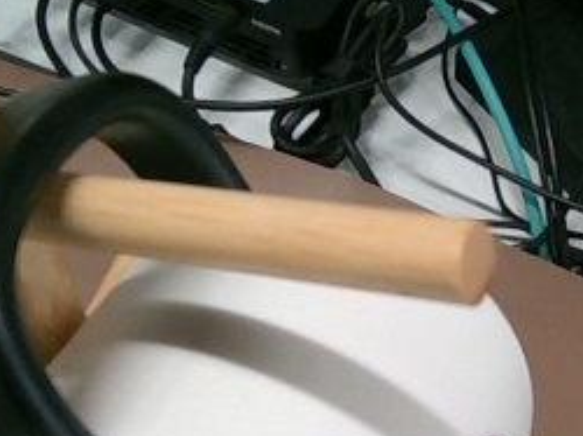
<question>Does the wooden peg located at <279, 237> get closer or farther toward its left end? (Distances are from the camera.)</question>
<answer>Farther</answer>
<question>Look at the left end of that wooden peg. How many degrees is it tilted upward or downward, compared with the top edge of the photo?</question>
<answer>8° upward</answer>
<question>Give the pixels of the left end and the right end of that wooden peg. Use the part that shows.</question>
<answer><31, 203> and <496, 267></answer>
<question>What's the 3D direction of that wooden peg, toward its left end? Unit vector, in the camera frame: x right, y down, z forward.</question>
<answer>x=-0.83, y=-0.10, z=0.55</answer>
